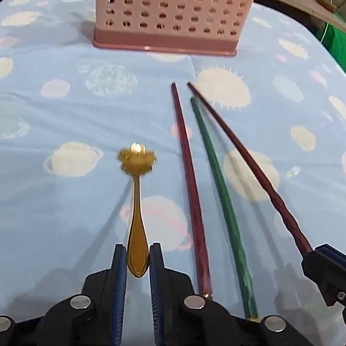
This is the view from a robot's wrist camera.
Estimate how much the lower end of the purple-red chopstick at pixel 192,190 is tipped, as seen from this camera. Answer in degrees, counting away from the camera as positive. -33
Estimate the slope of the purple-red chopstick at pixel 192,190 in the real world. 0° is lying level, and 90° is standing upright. 0 degrees.
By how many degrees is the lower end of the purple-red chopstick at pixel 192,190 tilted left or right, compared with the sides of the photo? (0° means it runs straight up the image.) Right by 9 degrees.
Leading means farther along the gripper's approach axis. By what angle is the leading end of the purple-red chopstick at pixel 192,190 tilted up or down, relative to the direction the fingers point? Up by 45 degrees.
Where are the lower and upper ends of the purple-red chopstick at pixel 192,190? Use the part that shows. 205,298 and 172,83
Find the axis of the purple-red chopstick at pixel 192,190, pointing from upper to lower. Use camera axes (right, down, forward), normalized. x=0.11, y=0.85, z=-0.52
